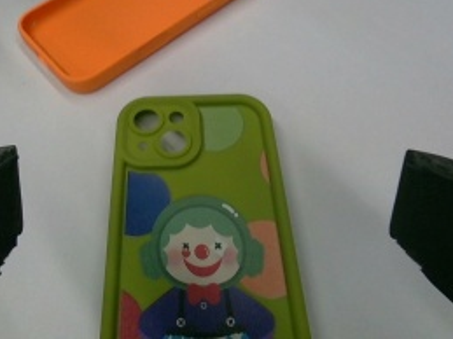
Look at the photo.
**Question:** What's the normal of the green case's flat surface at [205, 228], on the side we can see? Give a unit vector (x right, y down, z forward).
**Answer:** x=0.07, y=-0.44, z=-0.89

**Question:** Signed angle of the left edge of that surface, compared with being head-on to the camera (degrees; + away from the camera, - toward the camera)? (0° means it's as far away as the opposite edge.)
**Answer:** -1

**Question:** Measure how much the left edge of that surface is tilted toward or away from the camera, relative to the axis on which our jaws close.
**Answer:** away by 4°

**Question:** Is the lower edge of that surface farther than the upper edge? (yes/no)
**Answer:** no

